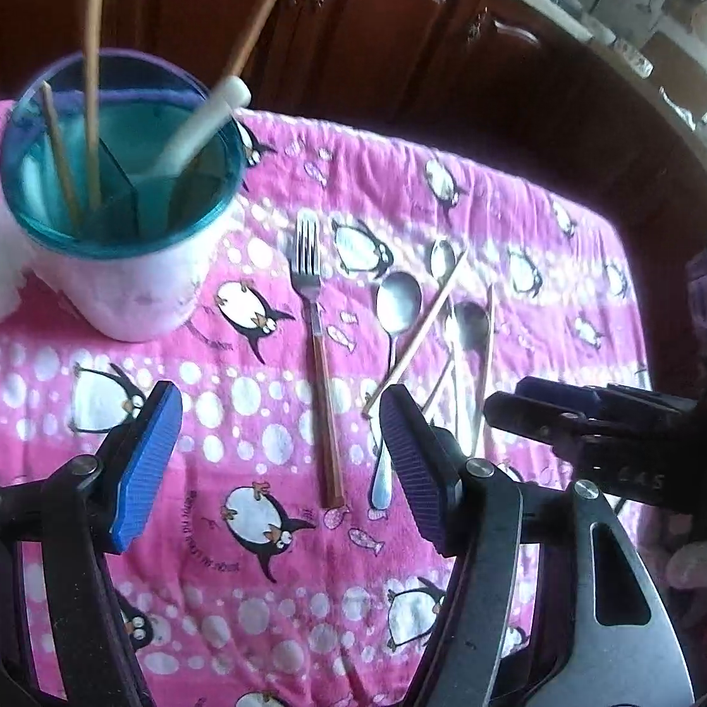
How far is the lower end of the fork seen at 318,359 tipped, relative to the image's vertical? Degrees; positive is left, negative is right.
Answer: -7
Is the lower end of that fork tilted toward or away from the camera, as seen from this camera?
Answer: Toward.
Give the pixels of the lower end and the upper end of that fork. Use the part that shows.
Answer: 336,508 and 297,209
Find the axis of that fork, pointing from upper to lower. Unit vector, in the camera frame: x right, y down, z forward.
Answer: x=0.16, y=0.91, z=-0.38
